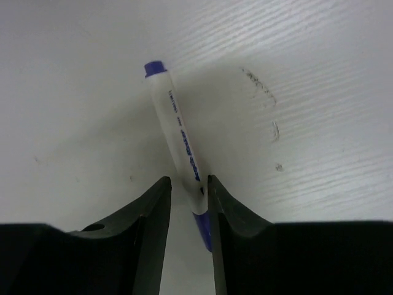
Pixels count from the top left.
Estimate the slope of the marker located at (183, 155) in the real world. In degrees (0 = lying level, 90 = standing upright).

3 deg

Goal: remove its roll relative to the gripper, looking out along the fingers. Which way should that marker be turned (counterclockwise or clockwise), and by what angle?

turn it clockwise by 19 deg

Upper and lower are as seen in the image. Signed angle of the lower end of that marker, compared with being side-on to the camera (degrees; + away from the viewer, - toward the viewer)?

15

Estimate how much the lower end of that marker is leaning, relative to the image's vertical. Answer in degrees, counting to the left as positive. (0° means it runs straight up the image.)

-18

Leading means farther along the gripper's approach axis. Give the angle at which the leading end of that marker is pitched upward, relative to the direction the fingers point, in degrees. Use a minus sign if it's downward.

53

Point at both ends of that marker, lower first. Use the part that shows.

(213, 250) and (153, 61)

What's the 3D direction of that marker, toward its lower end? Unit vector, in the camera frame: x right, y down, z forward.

(0.28, 0.94, 0.21)

